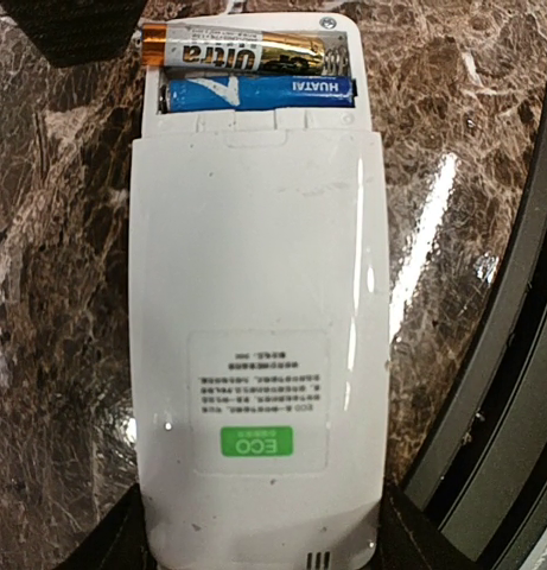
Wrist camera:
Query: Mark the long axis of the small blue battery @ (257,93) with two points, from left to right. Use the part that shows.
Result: (161,99) and (353,93)
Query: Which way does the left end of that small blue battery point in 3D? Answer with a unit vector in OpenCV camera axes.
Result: [-1.00, 0.02, -0.01]
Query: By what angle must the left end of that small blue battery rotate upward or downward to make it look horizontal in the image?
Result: turn it up by 2 degrees
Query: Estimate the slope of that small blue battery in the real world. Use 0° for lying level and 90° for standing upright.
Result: 1 degree
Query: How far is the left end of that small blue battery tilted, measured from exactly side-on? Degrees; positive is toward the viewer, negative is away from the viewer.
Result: -1
